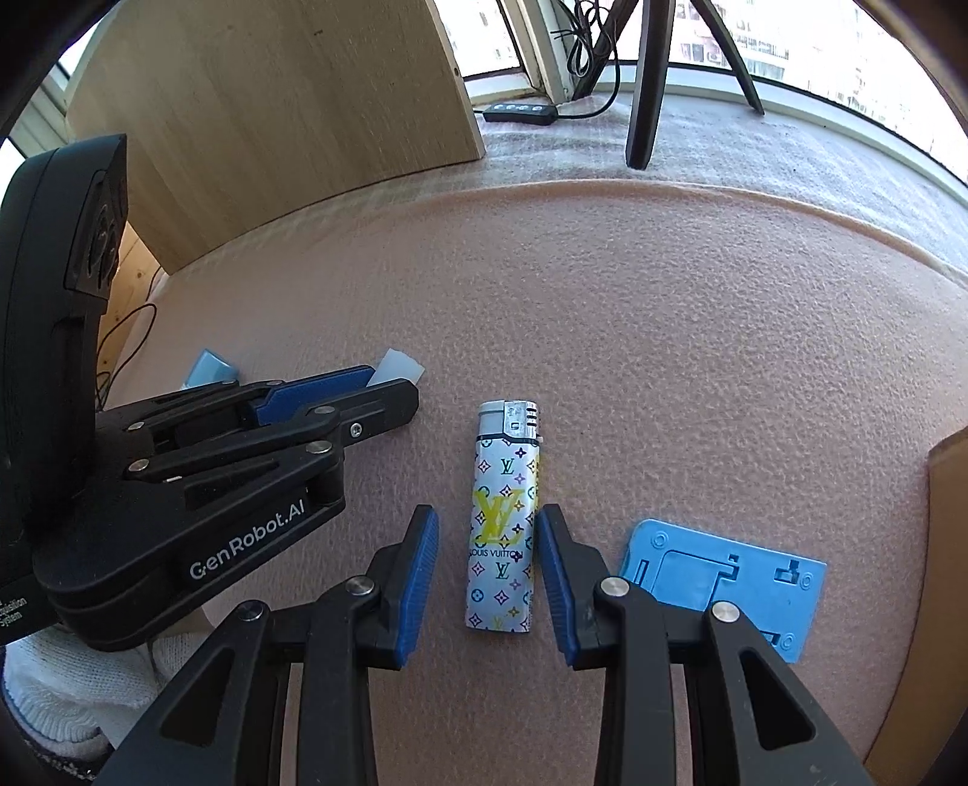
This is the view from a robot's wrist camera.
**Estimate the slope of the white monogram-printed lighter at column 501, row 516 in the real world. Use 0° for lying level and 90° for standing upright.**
3°

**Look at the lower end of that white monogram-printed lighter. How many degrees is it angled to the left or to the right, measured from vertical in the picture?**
2° left

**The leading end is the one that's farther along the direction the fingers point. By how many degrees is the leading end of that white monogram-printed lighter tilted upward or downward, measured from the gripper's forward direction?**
57° up

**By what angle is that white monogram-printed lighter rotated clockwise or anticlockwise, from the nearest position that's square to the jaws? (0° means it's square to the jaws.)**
3° clockwise

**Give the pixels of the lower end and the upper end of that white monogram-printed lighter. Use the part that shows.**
column 496, row 631 and column 505, row 400

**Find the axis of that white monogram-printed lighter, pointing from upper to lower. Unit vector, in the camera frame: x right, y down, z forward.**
[-0.05, 0.93, -0.37]

